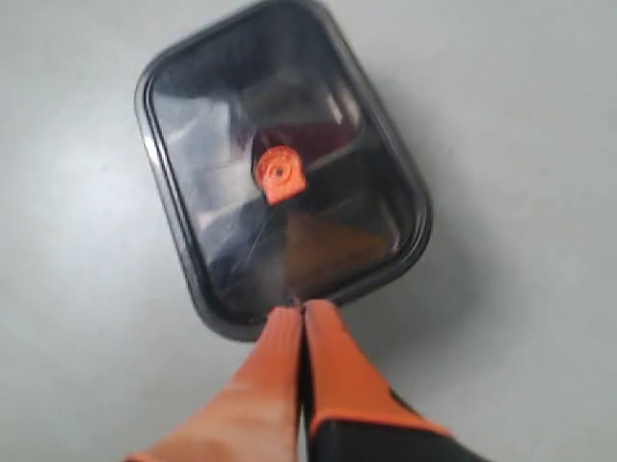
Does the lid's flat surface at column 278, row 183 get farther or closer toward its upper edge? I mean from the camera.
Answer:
farther
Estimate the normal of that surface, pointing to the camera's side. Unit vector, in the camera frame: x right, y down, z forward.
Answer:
(-0.16, -0.30, -0.94)
